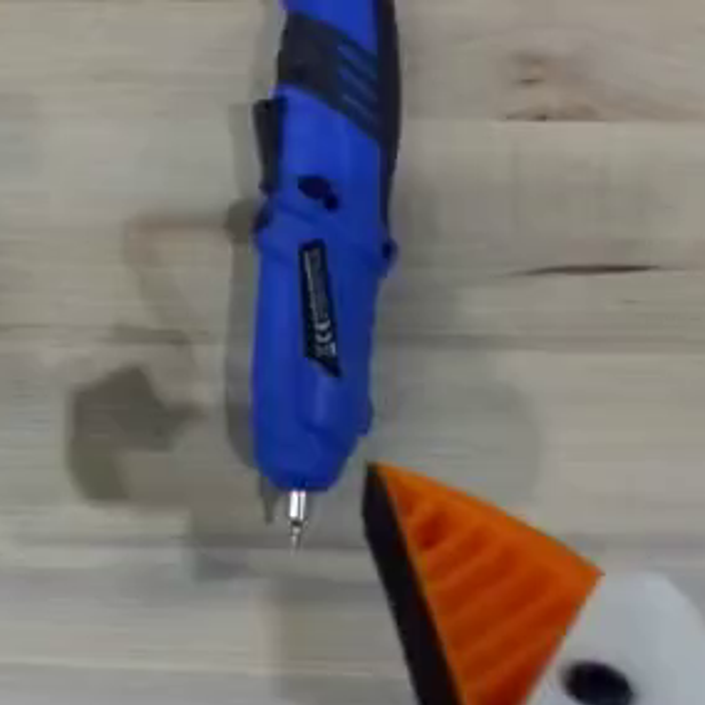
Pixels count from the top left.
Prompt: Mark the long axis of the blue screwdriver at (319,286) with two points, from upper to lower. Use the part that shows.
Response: (346,1) and (295,545)

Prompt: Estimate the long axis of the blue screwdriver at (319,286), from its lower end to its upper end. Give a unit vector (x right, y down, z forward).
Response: (0.09, -1.00, -0.01)

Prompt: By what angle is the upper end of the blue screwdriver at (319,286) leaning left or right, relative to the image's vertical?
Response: right by 5°

